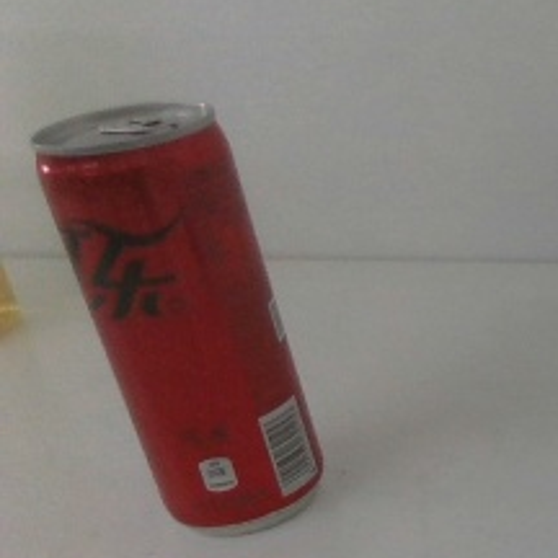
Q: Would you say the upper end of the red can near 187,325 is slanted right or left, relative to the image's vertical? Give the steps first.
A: Ends: upper 110,110; lower 260,528
Result: left
